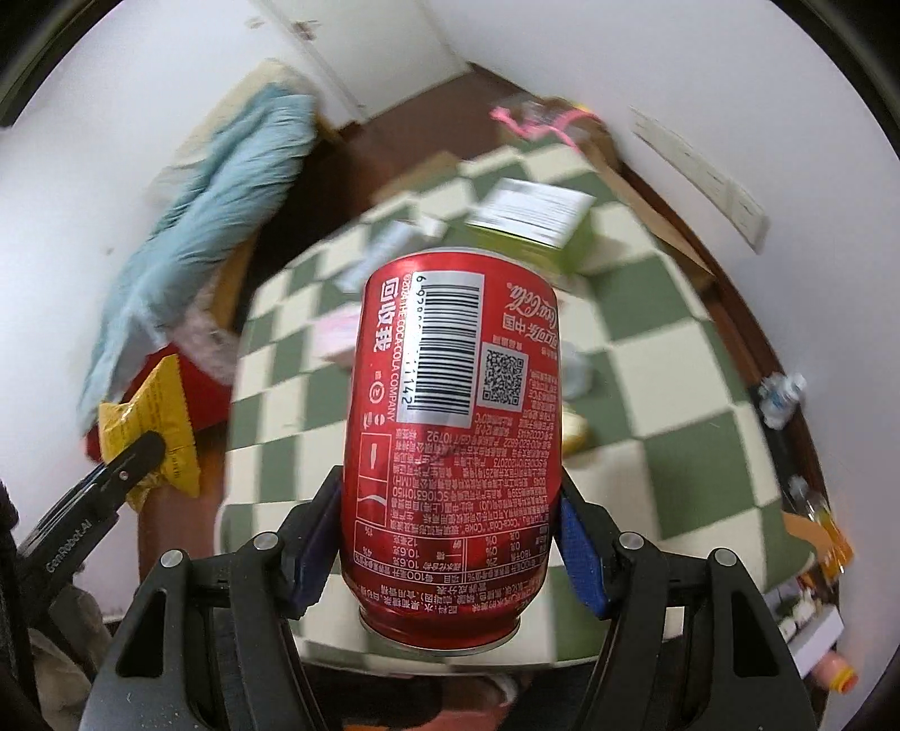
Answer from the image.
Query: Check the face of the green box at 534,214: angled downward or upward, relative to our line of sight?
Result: upward
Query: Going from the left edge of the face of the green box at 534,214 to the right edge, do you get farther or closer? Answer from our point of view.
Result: closer
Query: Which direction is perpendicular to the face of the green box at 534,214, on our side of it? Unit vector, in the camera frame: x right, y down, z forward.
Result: x=-0.41, y=-0.39, z=-0.82
